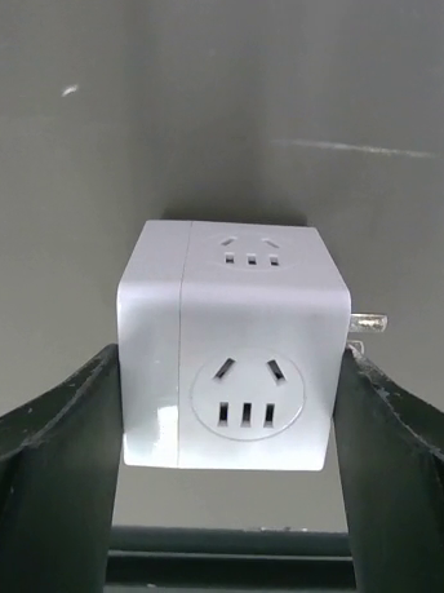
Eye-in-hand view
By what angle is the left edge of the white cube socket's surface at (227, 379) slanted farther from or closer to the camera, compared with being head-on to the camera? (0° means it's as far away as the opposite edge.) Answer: 2 degrees closer
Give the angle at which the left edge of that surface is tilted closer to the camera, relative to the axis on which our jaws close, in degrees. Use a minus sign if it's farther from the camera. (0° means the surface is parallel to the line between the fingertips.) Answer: 3
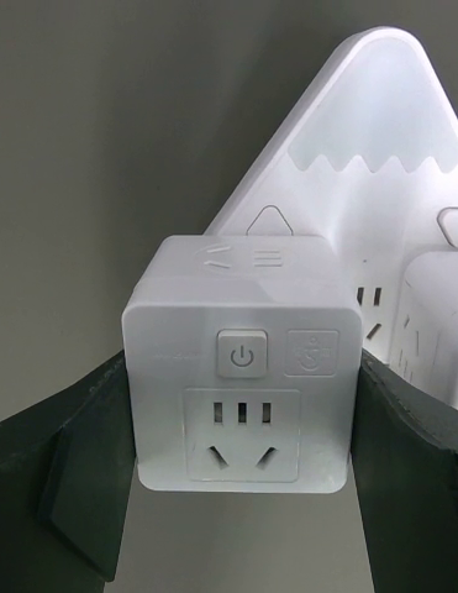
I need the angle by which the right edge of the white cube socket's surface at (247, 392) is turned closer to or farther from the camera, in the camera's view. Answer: 1 degree closer
